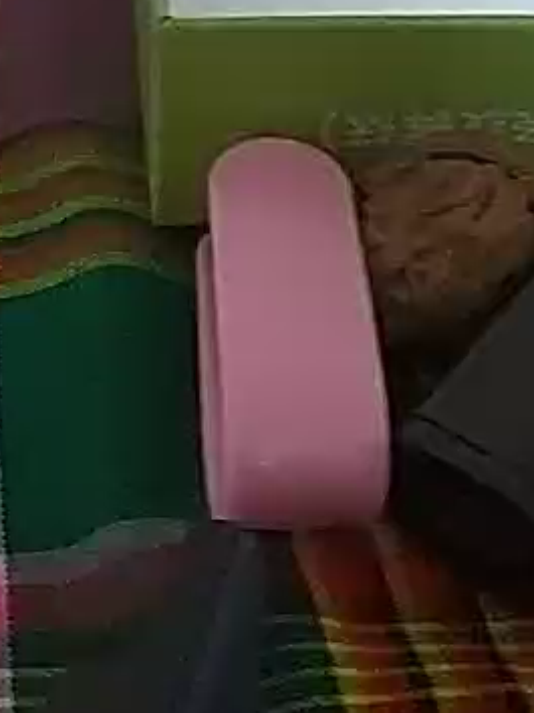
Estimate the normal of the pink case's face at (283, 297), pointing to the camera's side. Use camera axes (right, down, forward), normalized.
[0.09, -0.54, -0.84]
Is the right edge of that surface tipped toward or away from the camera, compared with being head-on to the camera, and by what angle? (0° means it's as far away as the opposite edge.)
7° away
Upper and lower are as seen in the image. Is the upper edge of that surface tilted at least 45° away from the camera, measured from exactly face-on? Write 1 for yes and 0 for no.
0
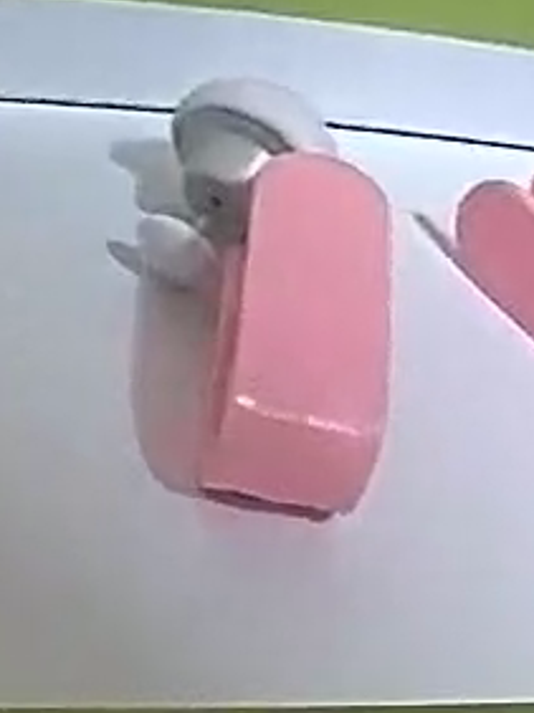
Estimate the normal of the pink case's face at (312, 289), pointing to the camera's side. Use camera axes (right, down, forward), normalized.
[0.27, -0.66, -0.70]
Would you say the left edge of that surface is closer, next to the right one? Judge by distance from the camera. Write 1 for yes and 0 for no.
1
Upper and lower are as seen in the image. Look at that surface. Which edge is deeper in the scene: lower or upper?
upper
